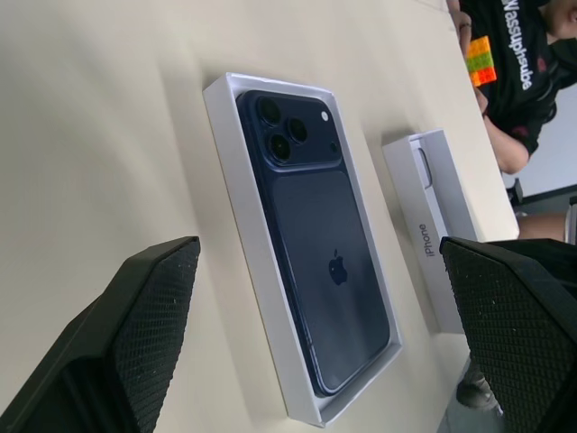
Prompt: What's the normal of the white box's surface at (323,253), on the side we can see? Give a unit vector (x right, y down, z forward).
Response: x=0.71, y=-0.22, z=-0.67

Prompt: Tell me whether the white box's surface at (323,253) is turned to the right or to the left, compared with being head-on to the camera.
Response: Right.

